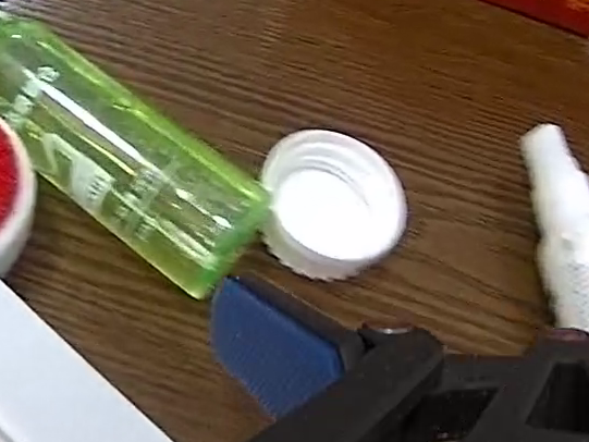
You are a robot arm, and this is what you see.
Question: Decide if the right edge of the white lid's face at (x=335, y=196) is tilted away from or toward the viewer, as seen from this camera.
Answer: away from the viewer

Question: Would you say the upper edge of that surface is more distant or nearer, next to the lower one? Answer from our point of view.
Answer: more distant

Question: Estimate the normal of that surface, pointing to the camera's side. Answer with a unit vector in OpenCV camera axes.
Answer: (0.21, -0.44, -0.87)

